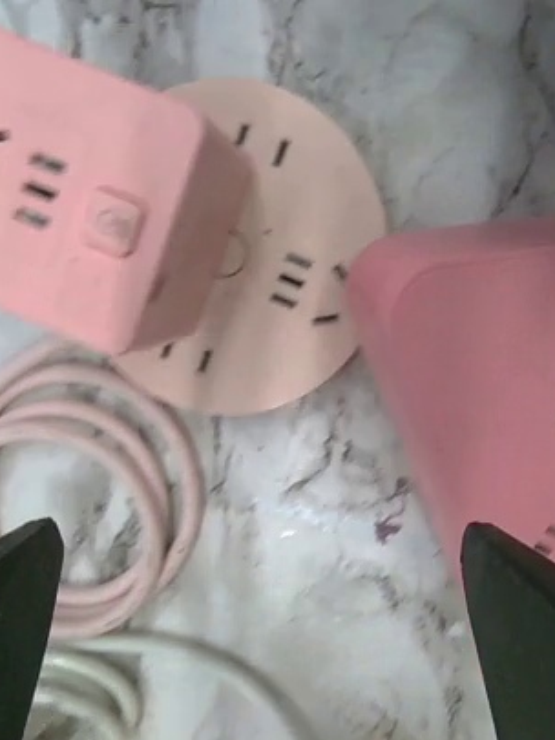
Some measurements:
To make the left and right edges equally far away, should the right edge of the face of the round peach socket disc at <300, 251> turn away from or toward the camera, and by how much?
Turn it 10° away from the camera

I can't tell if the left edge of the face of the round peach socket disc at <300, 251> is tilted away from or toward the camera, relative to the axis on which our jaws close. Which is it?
Away

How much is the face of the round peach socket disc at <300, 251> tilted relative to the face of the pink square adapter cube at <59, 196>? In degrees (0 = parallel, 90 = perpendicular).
3°

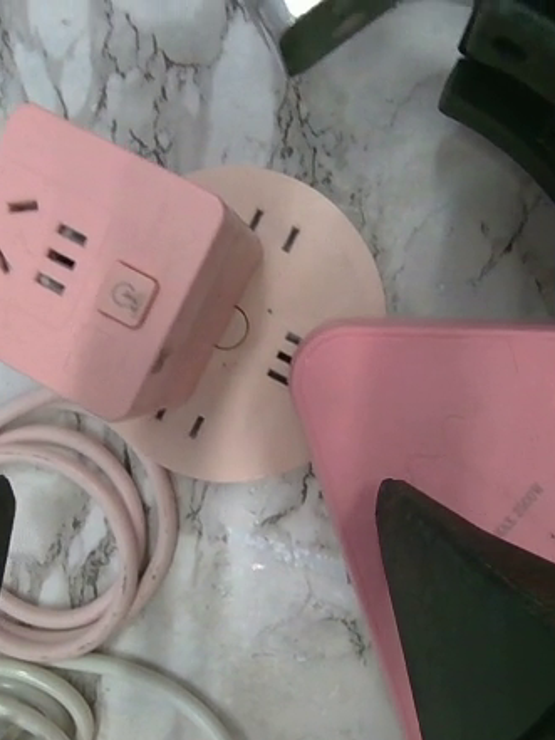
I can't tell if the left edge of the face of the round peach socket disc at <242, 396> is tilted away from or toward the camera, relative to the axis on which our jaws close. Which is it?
Away

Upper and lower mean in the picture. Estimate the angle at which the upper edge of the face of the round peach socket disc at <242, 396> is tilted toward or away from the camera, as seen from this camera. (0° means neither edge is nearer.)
2° toward

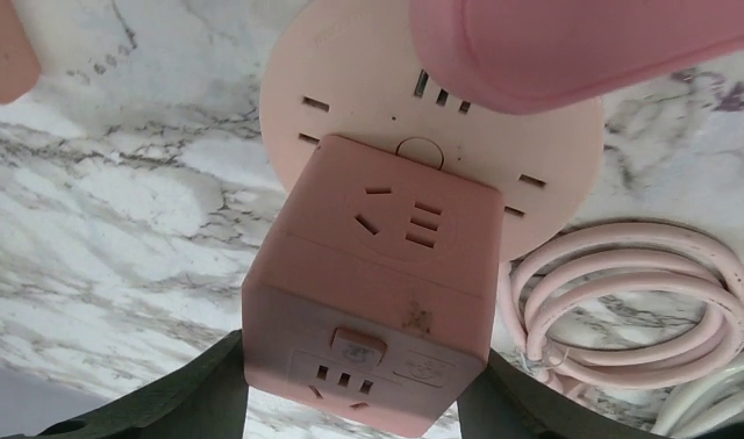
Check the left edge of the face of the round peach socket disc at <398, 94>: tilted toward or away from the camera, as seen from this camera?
Away

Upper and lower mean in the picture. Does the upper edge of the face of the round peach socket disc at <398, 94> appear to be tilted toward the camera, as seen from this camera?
Yes

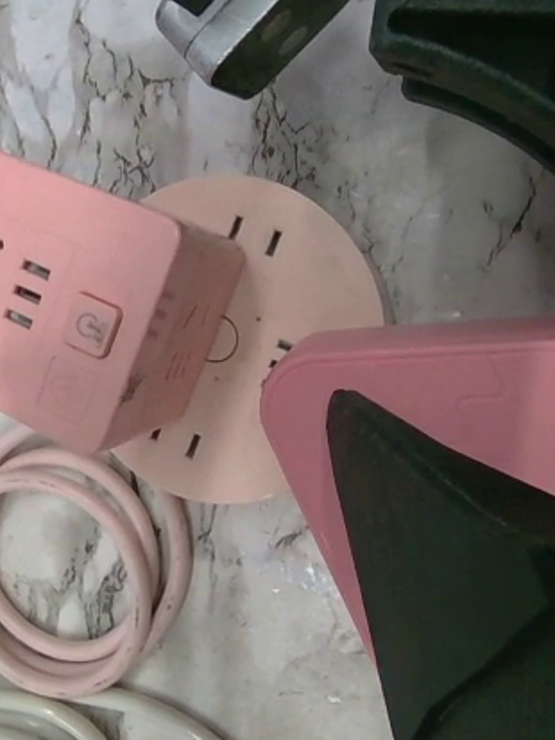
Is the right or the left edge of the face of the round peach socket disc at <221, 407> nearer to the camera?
Right

